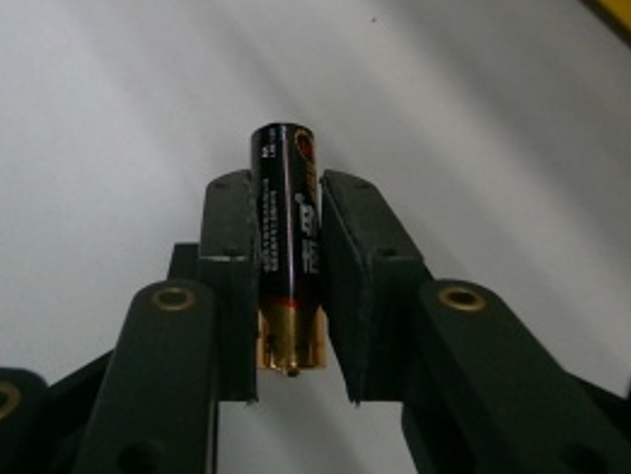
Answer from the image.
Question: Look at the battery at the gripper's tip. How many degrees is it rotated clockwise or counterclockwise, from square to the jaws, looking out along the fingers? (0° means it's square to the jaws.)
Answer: 2° counterclockwise

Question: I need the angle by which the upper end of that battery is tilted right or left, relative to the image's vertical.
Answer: 4° left

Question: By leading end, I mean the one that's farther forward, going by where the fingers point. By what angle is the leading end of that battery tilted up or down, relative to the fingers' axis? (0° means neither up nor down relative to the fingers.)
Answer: 50° up

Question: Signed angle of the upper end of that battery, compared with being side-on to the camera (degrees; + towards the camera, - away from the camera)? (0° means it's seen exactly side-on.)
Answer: -17

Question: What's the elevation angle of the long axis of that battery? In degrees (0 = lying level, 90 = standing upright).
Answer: 0°

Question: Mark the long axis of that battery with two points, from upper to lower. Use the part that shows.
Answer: (279, 124) and (295, 376)

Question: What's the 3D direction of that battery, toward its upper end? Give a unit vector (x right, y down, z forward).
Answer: (-0.07, -0.95, 0.29)

